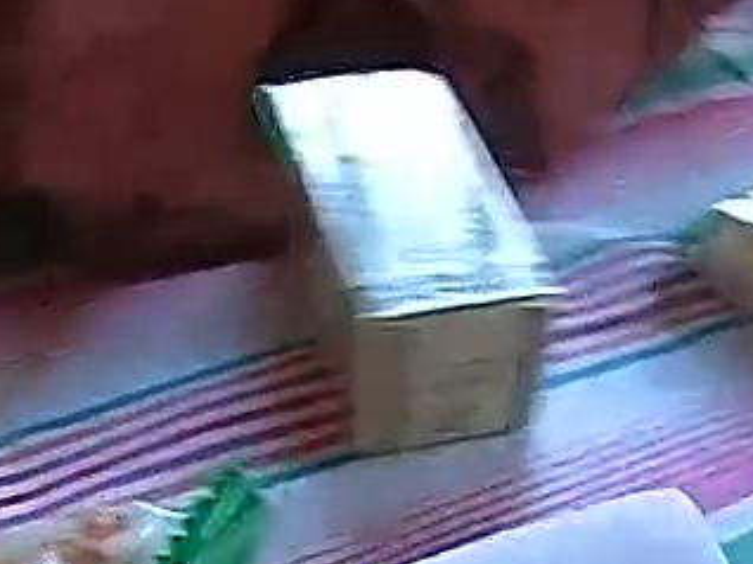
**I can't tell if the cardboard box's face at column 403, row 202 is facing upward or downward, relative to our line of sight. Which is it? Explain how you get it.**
Normal (right, down, forward): x=0.01, y=-0.77, z=-0.64
Result: Upward

